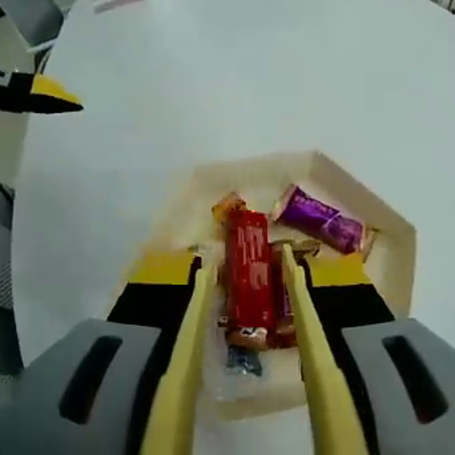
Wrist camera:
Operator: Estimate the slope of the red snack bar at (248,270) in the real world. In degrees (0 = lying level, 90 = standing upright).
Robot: 1 deg
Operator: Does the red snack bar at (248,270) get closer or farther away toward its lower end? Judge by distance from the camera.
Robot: closer
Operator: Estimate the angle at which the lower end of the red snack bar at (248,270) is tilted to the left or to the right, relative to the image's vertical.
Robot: 2 deg to the right
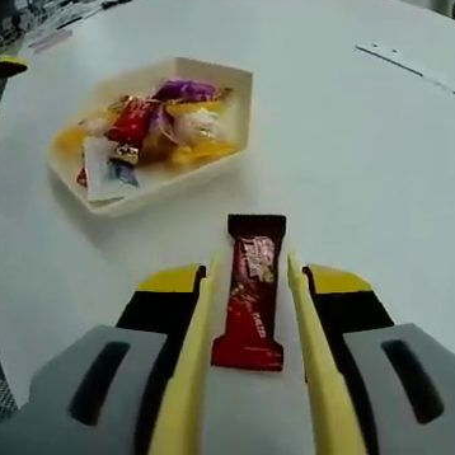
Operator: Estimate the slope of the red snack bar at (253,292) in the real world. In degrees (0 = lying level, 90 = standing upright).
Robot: 2 deg
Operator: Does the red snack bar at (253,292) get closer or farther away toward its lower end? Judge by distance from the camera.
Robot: closer
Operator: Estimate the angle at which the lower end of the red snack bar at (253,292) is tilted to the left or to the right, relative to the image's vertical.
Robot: 5 deg to the left
